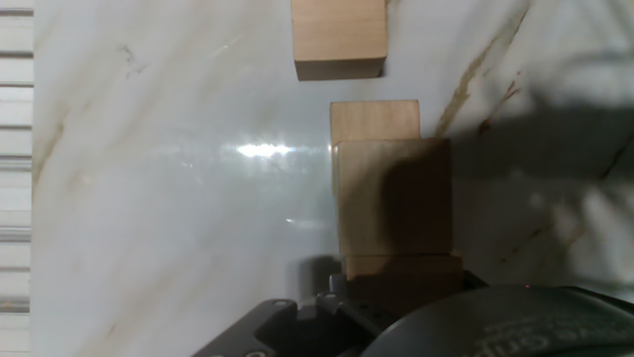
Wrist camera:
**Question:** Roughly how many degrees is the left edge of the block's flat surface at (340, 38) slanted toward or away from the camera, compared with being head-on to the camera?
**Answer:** 3° toward

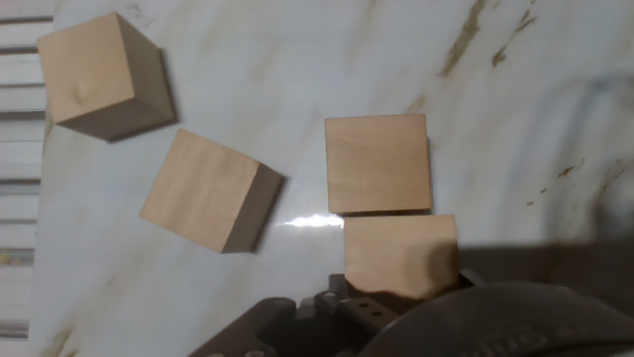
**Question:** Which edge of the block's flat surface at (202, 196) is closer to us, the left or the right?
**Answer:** Right

